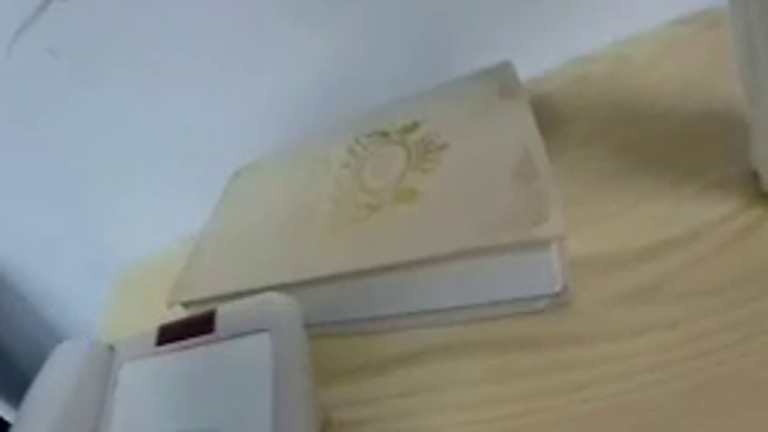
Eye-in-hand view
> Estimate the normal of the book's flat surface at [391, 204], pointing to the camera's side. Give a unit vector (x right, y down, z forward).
(-0.38, -0.70, -0.60)
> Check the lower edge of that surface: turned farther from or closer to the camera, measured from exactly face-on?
Closer to the camera.
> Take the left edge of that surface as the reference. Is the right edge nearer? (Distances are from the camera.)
Yep.
